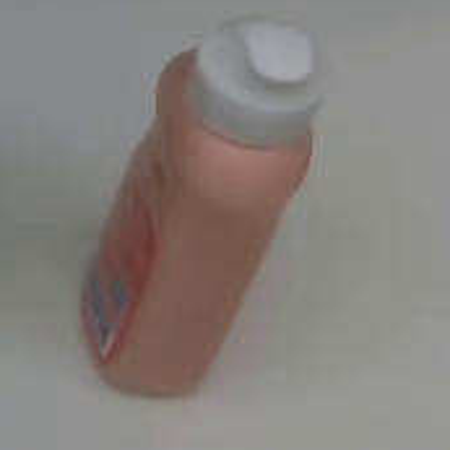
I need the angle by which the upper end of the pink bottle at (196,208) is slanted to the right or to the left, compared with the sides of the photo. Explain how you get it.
Ends: upper (269,22); lower (126,388)
Result: to the right by 21 degrees

